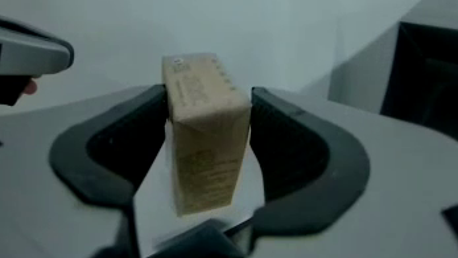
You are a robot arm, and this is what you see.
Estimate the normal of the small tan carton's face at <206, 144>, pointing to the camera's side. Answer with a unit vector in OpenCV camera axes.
x=0.27, y=0.75, z=-0.61
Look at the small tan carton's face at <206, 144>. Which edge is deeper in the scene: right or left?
right
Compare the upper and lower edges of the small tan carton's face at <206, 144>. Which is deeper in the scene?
lower
